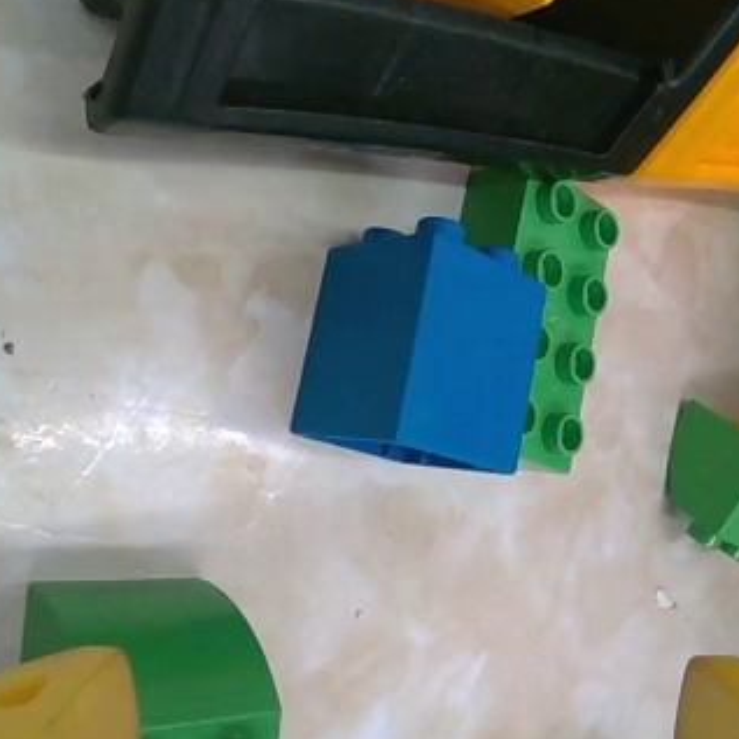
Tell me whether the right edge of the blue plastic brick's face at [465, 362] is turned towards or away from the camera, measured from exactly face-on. Away.
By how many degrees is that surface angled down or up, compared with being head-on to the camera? Up by 1 degree.
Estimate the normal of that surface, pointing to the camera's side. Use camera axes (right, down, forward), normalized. [0.62, 0.00, -0.79]
